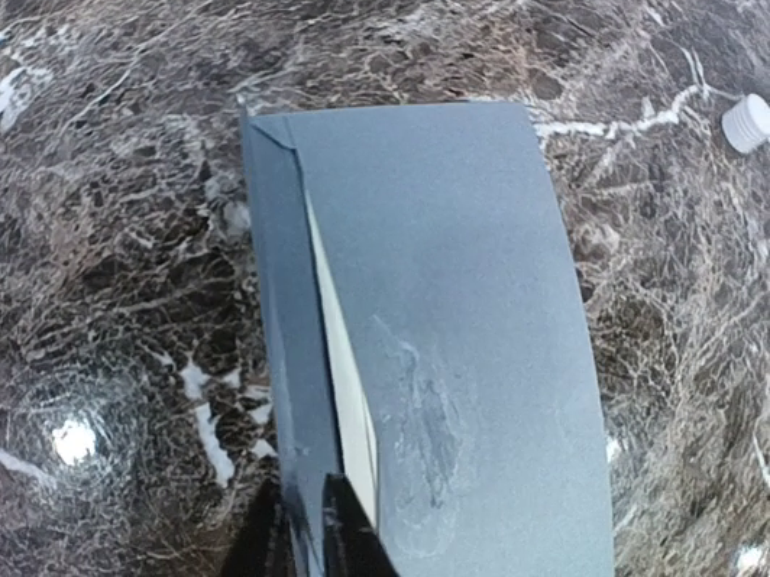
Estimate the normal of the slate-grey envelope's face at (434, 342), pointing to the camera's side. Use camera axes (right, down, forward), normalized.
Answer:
[0.24, -0.18, -0.95]
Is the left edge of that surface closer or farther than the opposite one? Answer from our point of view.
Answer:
Closer.
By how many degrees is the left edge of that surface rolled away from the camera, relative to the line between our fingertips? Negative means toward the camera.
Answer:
-5
